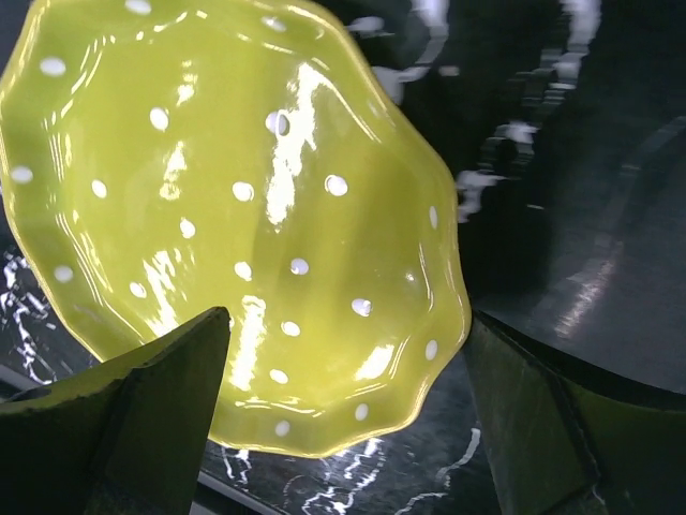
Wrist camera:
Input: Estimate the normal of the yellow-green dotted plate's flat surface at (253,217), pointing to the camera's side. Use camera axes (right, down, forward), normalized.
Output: x=-0.30, y=0.41, z=-0.86
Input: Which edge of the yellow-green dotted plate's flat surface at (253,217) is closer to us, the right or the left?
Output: right
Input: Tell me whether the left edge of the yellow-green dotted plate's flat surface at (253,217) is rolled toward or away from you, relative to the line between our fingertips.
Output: away
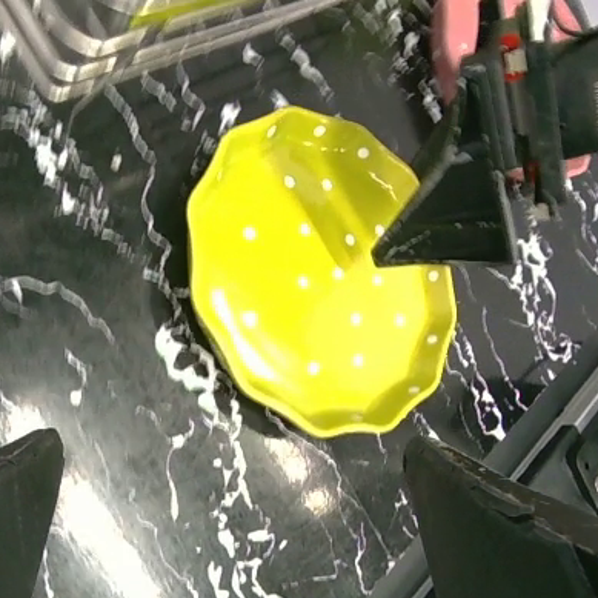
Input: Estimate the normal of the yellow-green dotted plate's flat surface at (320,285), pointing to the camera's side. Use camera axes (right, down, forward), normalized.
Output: x=0.54, y=-0.20, z=-0.81
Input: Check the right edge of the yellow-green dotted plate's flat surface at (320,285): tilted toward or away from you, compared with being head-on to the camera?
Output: away
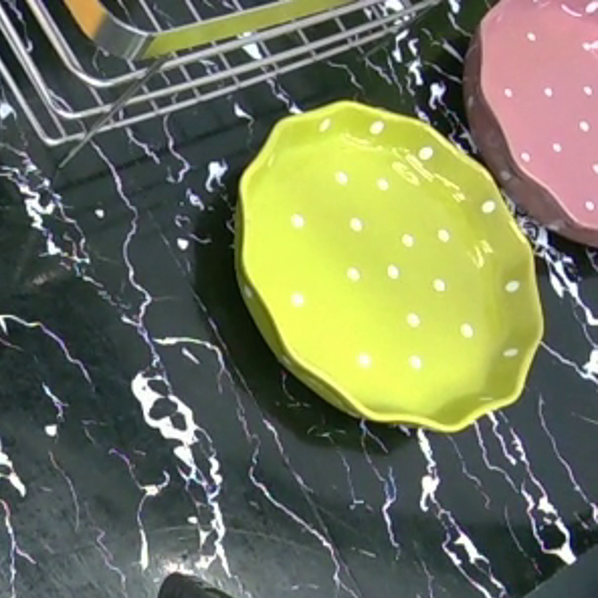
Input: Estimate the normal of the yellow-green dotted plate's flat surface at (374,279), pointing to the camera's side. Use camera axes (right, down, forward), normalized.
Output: x=0.58, y=-0.41, z=-0.70
